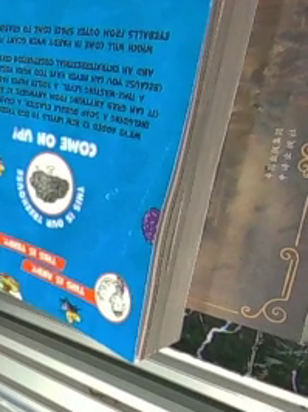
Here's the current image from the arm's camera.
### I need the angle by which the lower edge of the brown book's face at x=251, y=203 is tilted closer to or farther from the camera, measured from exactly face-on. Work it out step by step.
Normal (right, down, forward): [-0.57, 0.25, -0.78]
Result: 16 degrees farther

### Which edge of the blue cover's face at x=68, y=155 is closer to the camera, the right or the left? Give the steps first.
Normal (right, down, forward): [-0.60, 0.23, -0.76]
Result: right

